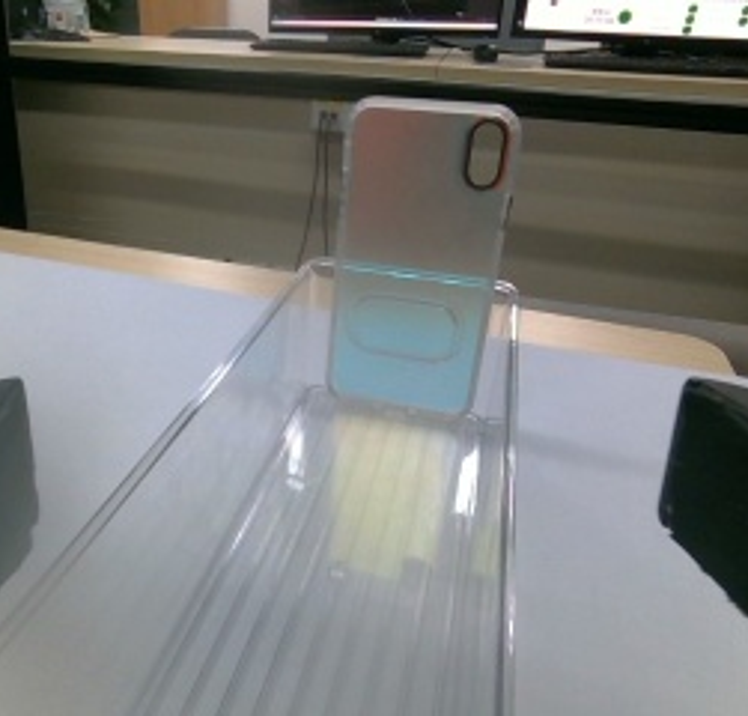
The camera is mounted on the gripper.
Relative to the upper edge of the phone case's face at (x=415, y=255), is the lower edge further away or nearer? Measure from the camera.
Further away.
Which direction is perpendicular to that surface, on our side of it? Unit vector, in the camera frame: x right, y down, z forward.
[-0.17, 0.44, -0.88]
